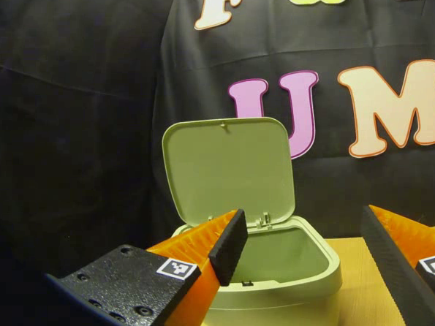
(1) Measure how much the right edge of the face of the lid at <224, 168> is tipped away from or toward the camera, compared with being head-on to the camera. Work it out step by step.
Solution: Normal (right, down, forward): (-0.03, 0.27, -0.96)
Result: 0 degrees
